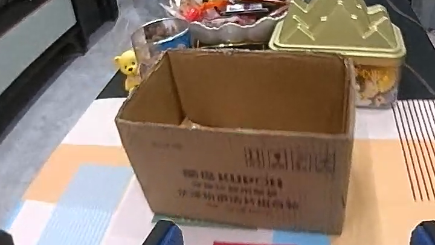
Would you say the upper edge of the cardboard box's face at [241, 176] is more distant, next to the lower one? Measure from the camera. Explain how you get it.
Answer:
Normal (right, down, forward): [-0.29, 0.64, -0.72]
Result: No.
